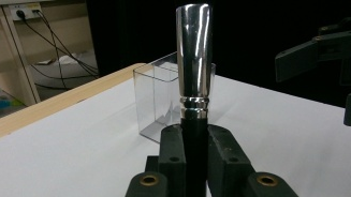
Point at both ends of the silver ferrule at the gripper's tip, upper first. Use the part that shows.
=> (194, 4) and (194, 118)
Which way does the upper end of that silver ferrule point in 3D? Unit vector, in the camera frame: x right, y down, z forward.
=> x=-0.01, y=-1.00, z=-0.05
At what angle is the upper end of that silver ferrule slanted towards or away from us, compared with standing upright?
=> Away from us by 25°
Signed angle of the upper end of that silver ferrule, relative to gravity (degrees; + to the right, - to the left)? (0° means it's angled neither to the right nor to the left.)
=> -4
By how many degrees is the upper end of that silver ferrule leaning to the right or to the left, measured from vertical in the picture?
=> 0°
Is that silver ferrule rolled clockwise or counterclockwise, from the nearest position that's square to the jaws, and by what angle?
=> Counterclockwise by 1°
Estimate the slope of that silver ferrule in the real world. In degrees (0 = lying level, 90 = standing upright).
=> 65°
